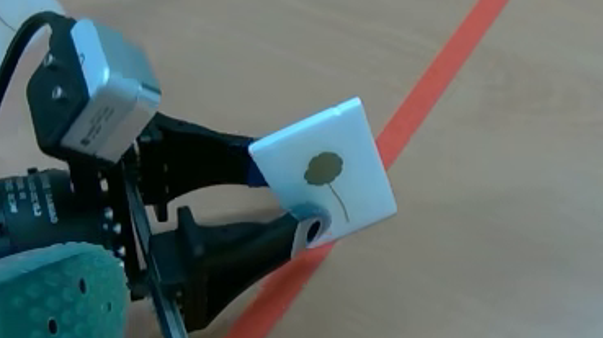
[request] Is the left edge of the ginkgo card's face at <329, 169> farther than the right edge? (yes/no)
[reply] No
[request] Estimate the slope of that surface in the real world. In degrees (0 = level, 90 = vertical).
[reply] 81°
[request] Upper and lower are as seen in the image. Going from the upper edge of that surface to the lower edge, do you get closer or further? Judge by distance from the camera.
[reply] Further
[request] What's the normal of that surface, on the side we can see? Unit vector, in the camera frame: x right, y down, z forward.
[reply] (0.18, 0.61, -0.77)
